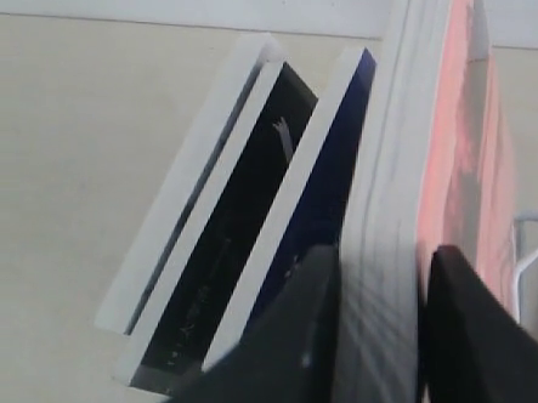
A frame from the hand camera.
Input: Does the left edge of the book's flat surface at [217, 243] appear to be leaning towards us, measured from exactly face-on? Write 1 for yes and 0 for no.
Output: 1
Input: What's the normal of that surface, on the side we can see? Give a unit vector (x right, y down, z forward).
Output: x=0.76, y=0.16, z=-0.63
